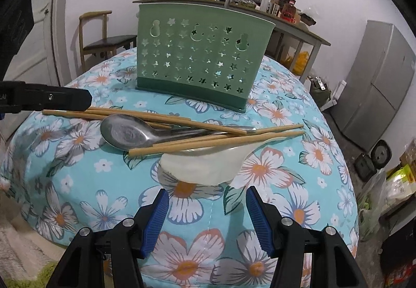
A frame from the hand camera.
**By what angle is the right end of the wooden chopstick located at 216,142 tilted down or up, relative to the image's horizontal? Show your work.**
Ends: right 304,132; left 128,154
Result: Up by 7 degrees

